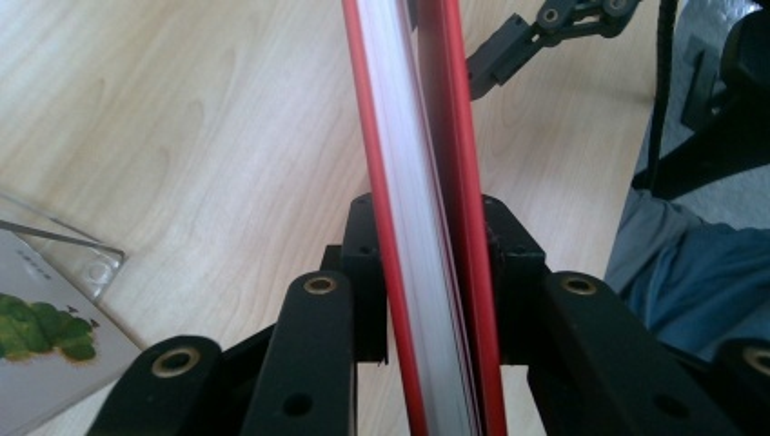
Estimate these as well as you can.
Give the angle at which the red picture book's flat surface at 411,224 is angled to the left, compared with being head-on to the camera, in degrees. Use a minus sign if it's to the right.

-7

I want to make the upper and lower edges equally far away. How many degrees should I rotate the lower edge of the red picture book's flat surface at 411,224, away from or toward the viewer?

Turn it toward the viewer by 4°

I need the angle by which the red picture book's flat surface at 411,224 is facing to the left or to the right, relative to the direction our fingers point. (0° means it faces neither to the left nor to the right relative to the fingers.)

To the right by 4°

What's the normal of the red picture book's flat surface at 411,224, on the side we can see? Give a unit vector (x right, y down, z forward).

(0.06, 0.05, -1.00)

